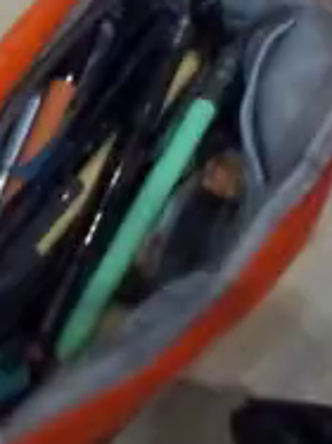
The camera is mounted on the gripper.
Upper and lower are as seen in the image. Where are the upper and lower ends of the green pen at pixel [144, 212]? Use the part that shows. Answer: [236, 50] and [60, 359]
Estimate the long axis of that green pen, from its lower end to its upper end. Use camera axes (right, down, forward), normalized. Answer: x=0.44, y=-0.85, z=0.28
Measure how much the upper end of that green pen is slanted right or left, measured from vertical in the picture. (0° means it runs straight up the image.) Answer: 30° right.
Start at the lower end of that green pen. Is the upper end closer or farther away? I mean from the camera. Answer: Farther away.
